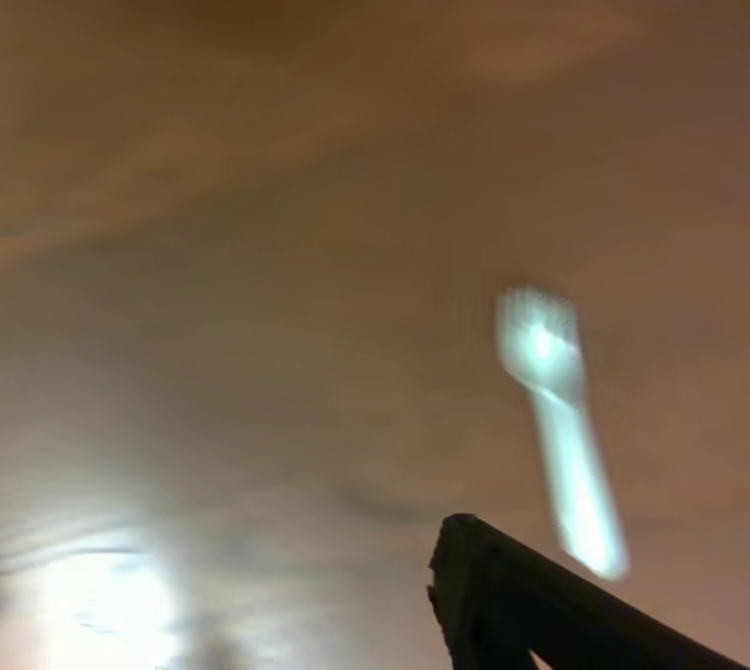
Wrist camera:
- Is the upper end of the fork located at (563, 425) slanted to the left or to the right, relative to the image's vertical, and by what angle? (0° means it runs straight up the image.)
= to the left by 13 deg
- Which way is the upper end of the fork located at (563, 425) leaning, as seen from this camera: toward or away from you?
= toward me
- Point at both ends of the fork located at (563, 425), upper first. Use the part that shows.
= (531, 286) and (599, 579)
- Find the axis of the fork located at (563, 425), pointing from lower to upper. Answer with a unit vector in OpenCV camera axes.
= [-0.23, -0.96, -0.18]
